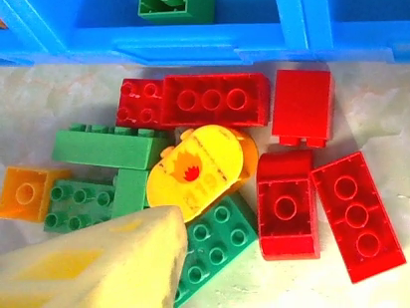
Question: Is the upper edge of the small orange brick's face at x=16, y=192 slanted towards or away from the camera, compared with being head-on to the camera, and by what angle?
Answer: 4° towards

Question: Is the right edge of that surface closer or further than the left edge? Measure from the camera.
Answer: closer

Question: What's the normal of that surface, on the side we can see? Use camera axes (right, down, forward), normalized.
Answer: [-0.34, 0.01, -0.94]

